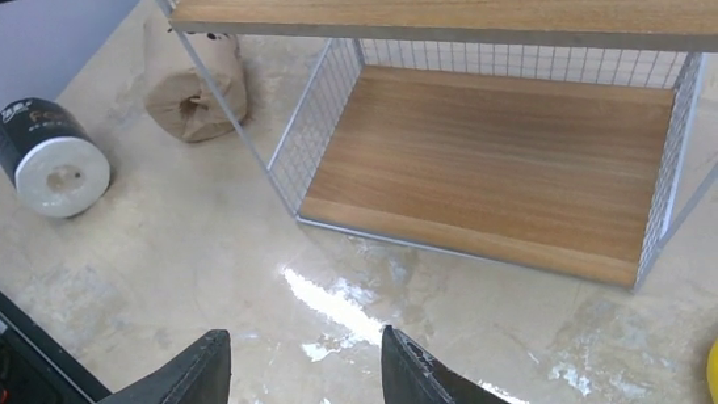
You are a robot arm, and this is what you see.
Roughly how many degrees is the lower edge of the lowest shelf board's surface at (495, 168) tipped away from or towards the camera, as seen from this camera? Towards by 34°.
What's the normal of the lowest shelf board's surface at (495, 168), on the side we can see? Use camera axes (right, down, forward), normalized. [-0.22, -0.52, -0.83]
